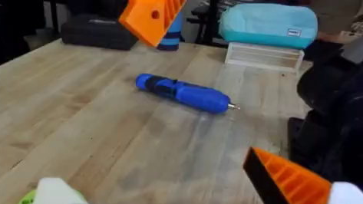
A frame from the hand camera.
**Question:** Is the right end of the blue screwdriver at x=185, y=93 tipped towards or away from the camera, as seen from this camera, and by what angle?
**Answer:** towards by 21°

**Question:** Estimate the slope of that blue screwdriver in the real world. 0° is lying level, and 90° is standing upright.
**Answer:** 1°

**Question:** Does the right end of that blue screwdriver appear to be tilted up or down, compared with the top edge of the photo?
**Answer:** down

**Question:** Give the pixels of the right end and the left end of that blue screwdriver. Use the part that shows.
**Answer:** x=238, y=108 and x=136, y=79

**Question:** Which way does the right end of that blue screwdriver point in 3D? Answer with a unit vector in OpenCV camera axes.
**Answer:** x=0.89, y=0.29, z=-0.35

